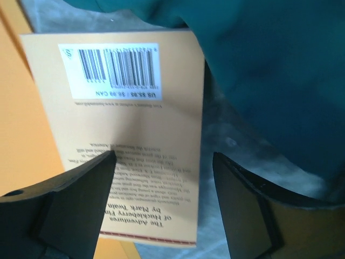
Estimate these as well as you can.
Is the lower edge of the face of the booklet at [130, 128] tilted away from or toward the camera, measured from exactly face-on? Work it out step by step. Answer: Normal (right, down, forward): [-0.12, 0.46, -0.88]
Result: Away.
